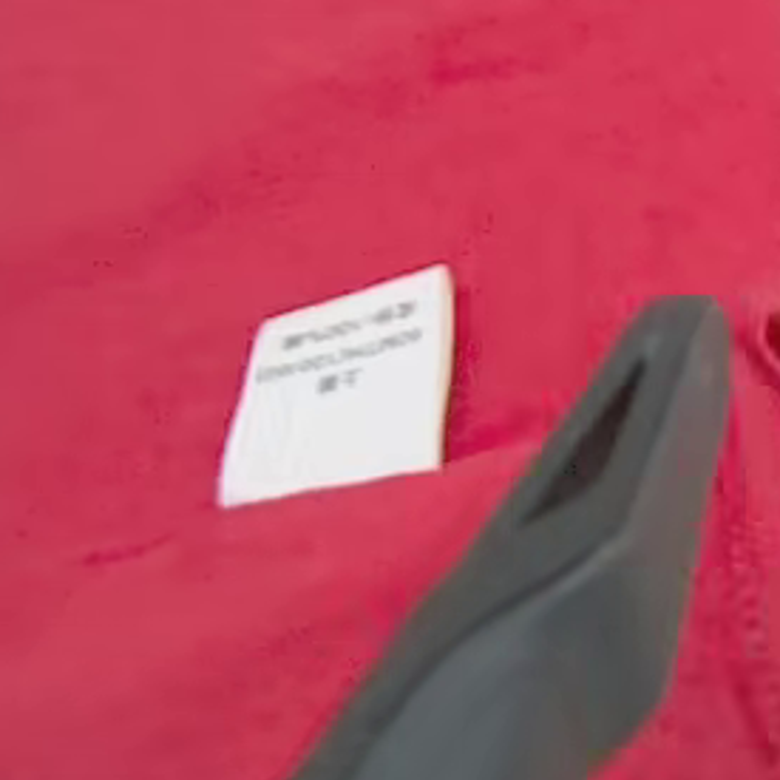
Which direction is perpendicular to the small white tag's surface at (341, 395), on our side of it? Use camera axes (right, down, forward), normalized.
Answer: (-0.45, -0.56, -0.70)
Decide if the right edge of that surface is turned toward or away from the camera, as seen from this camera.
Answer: toward
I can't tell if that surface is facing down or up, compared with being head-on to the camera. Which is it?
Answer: up
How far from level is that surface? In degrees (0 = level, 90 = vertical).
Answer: 11°
